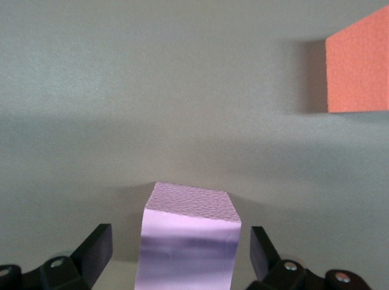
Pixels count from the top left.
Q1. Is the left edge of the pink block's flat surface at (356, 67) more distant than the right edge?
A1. Yes

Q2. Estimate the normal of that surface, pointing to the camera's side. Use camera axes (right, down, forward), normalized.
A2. (-0.99, 0.12, -0.03)

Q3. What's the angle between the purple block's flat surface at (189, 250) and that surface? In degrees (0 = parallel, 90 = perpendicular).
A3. 89 degrees

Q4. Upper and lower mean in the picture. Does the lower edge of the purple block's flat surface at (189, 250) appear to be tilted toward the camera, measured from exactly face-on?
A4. No

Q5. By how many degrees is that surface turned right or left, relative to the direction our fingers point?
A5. Right by 2 degrees

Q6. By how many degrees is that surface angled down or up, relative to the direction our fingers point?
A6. Down by 1 degree

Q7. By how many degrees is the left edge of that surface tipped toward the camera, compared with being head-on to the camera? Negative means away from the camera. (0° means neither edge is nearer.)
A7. 0

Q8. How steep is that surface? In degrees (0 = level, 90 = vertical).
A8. 1 degree

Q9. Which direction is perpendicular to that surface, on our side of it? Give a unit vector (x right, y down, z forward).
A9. (0.02, 0.09, -1.00)

